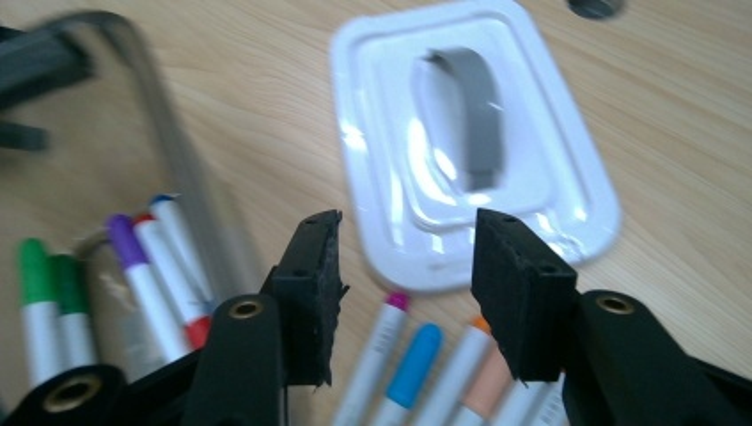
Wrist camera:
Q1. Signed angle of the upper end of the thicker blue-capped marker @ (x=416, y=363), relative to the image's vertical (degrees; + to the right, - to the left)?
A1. 26

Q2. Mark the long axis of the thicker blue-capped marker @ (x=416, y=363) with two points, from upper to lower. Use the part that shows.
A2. (x=435, y=325) and (x=397, y=403)

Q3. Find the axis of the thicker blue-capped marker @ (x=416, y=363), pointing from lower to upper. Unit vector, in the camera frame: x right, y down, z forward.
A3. (0.48, -0.82, 0.30)

